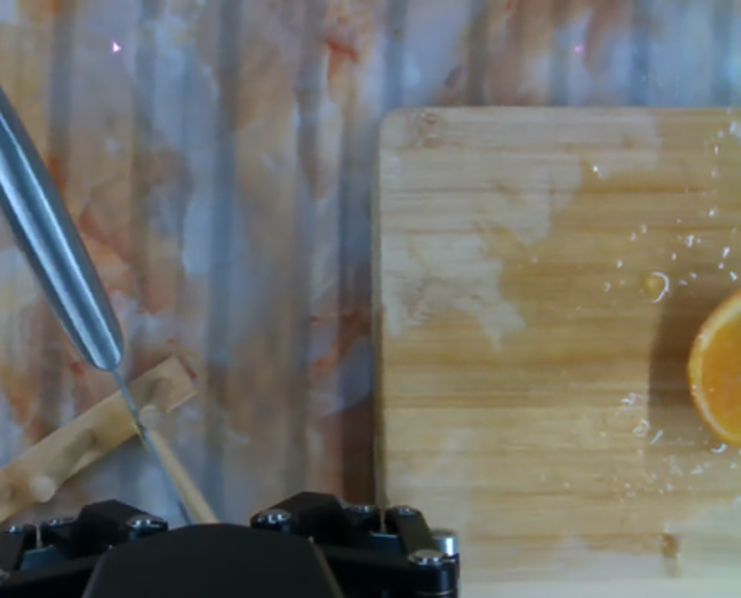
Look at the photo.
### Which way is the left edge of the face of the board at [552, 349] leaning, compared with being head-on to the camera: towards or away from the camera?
Towards the camera

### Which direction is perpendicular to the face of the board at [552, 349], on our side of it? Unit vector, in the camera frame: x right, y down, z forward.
x=0.21, y=-0.01, z=-0.98

